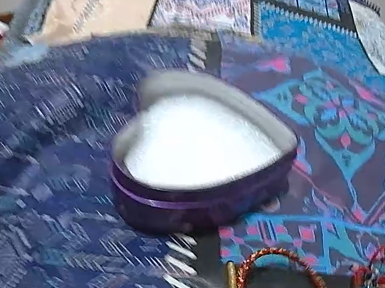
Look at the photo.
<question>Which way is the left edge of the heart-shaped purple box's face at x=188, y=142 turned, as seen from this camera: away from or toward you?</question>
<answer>toward</answer>
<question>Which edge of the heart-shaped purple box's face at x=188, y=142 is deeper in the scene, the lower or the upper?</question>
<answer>upper</answer>
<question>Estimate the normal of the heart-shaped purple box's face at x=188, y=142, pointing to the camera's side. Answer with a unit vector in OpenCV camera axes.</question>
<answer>(0.13, -0.72, -0.68)</answer>
